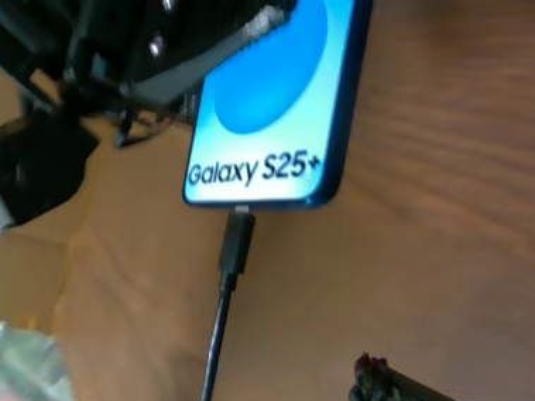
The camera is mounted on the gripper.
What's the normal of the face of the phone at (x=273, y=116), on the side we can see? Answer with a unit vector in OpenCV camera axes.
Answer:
x=-0.66, y=-0.23, z=-0.72
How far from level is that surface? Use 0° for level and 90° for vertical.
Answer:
9°
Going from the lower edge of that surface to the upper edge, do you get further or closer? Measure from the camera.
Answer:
Further
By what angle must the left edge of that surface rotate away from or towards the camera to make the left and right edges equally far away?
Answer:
Turn it towards the camera by 45°
